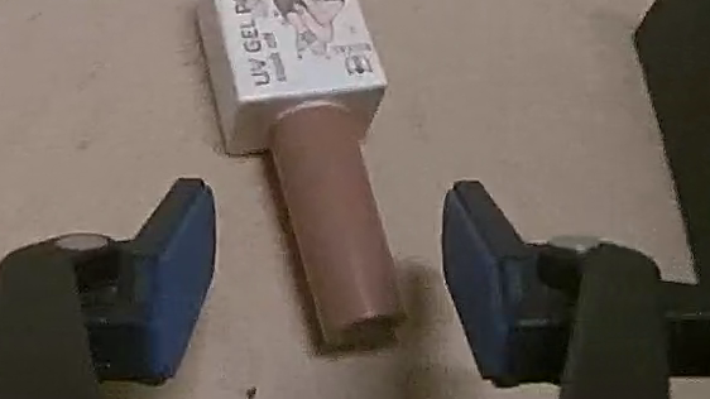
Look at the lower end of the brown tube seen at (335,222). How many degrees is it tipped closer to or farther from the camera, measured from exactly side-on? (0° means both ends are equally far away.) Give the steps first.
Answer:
Ends: lower (370,338); upper (300,105)
Axis, upper to lower (right, down, forward): (0.28, 0.91, -0.31)
Result: 17° closer
